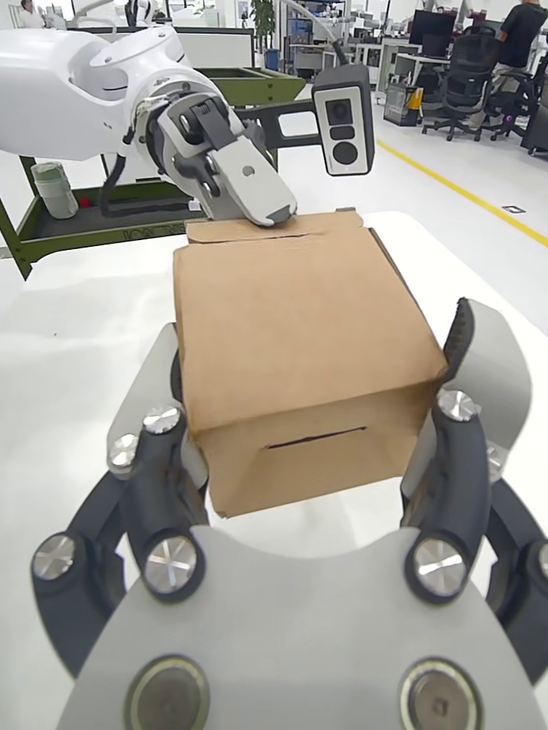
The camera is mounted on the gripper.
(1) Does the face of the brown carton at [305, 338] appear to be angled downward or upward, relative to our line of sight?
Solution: Up.
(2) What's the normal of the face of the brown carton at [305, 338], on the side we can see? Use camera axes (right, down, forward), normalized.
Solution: [-0.05, -0.47, -0.88]
